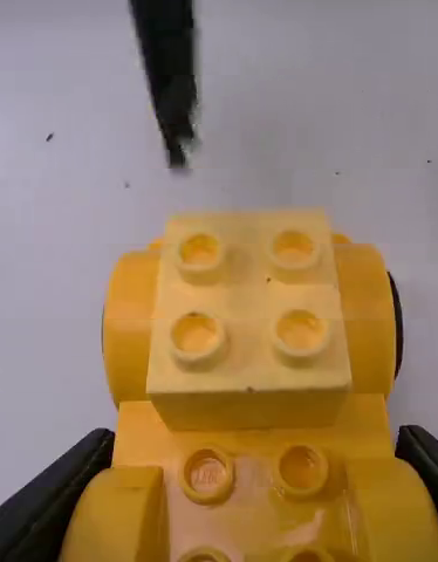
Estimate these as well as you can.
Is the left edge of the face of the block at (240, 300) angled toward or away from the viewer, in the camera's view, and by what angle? Away from the viewer by 5°
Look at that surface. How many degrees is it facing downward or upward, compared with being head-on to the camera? Upward by 30°
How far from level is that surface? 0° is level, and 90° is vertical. 2°
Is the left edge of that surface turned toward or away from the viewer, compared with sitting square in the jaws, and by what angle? Away from the viewer by 1°
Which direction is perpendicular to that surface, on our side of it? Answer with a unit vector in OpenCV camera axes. (-0.11, -0.53, -0.84)
